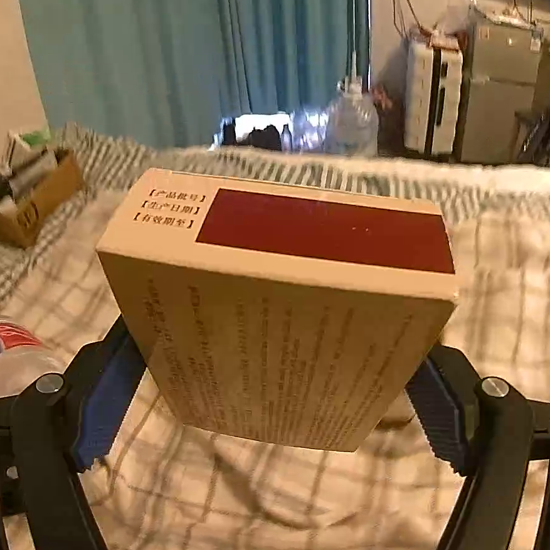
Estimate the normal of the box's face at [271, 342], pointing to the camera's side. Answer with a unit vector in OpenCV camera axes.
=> x=-0.16, y=0.74, z=-0.65
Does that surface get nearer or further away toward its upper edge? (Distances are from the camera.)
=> Nearer.
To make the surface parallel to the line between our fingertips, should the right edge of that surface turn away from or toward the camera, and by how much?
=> Turn it 10 degrees away from the camera.
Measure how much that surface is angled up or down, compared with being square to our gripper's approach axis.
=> 23 degrees down.
